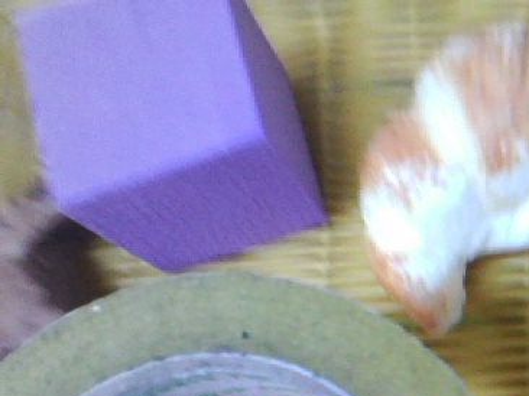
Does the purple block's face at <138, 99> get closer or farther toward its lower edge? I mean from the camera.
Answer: closer
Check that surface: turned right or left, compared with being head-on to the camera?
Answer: left
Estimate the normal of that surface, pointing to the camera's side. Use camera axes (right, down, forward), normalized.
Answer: x=-0.35, y=-0.35, z=-0.87
